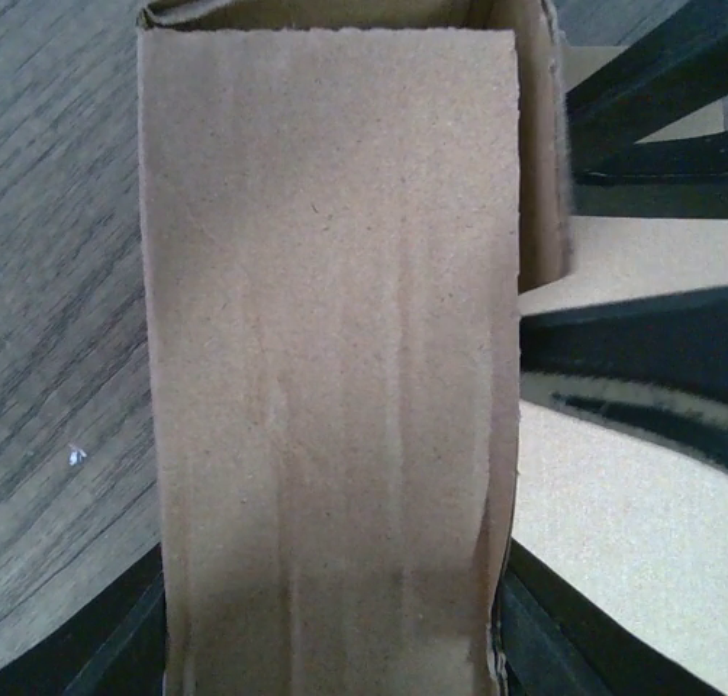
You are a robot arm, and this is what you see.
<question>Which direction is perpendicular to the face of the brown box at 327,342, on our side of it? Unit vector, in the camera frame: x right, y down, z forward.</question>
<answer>[0.12, 0.06, -0.99]</answer>
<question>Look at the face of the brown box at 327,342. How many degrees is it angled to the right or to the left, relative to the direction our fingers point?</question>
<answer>Right by 5°</answer>
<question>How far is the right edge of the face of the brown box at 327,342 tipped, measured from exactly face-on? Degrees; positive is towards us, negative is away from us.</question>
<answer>-3</answer>
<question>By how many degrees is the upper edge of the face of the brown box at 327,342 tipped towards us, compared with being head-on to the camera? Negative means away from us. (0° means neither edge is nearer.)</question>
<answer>3</answer>
